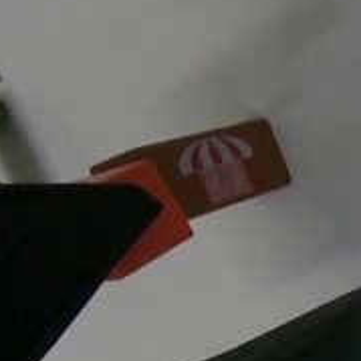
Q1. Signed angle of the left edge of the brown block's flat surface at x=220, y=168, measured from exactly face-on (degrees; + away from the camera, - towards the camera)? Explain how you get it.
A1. Normal (right, down, forward): (0.53, -0.22, -0.82)
Result: -35

